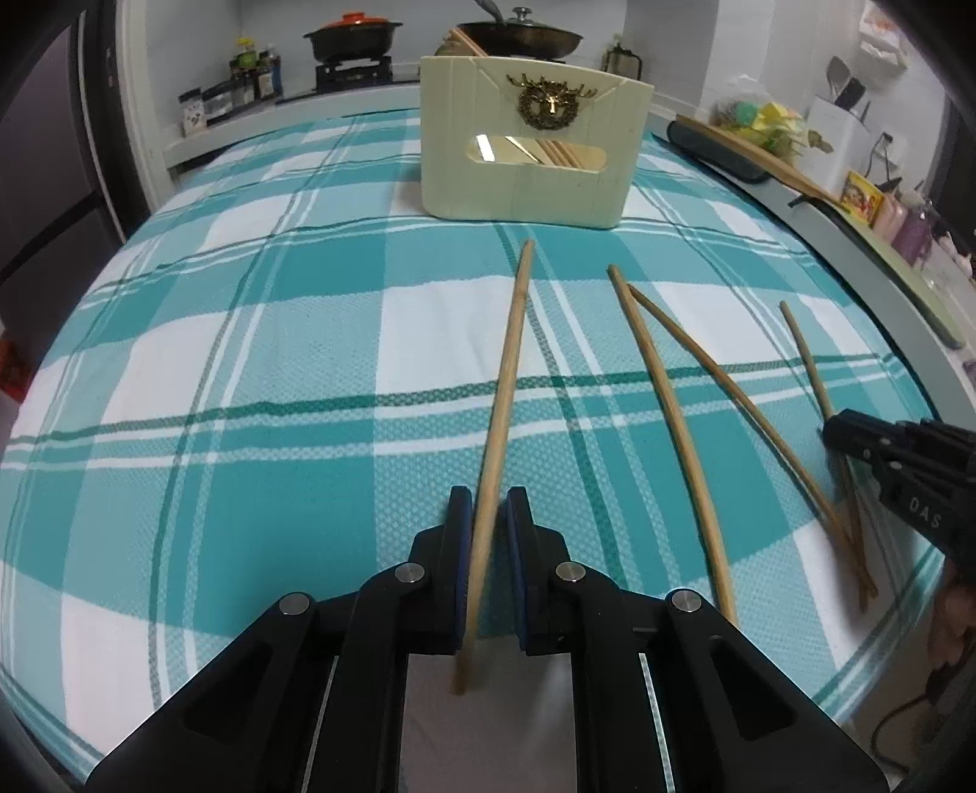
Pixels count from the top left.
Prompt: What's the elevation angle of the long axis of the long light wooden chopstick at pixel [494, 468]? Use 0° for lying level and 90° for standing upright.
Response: 0 degrees

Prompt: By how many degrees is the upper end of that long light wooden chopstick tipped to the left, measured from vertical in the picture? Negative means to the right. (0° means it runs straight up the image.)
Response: -9

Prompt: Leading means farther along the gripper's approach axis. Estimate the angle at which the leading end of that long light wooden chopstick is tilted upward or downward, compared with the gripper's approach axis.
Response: 38 degrees up

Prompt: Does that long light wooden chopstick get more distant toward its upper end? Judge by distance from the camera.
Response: yes

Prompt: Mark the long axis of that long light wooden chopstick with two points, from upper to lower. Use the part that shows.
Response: [526, 239] and [457, 693]

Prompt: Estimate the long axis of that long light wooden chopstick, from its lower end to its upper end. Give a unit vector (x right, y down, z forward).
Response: (0.14, -0.78, 0.61)

